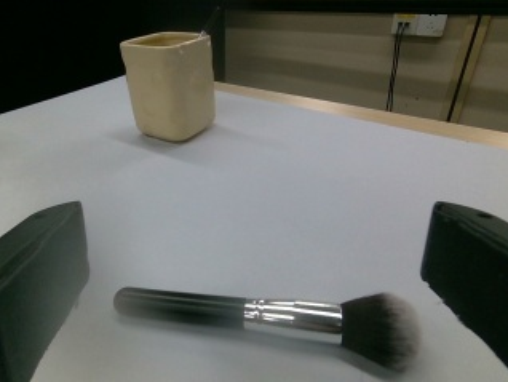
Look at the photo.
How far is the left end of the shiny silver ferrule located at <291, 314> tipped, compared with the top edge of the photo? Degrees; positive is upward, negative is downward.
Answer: 6
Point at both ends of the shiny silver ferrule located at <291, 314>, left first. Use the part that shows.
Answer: <244, 309> and <341, 319>
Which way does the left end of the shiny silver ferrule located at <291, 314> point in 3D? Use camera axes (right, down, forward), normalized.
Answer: [-0.99, -0.03, 0.13]
